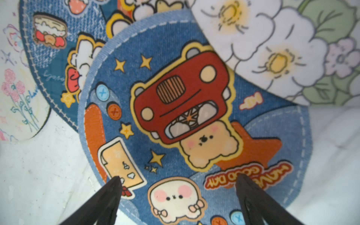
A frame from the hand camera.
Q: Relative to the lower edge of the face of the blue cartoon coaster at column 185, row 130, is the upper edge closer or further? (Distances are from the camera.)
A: closer
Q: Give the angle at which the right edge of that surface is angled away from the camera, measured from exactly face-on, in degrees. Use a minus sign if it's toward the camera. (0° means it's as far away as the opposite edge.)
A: -9
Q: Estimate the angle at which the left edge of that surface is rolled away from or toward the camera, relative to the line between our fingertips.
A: 11° away
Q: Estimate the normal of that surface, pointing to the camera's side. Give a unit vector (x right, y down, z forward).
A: (-0.19, 0.26, -0.95)
